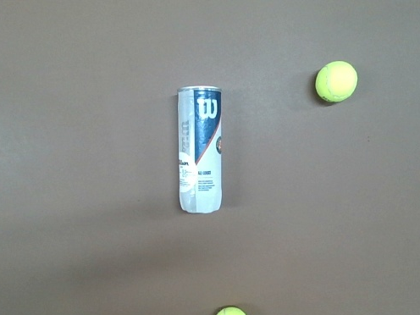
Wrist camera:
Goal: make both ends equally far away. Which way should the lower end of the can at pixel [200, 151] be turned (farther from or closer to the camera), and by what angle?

Turn it 3 degrees closer to the camera

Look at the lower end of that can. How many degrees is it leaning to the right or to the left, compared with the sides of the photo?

3 degrees to the right

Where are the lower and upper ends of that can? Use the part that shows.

[203, 213] and [197, 86]

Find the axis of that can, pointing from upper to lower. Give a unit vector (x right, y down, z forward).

(0.04, 1.00, 0.08)

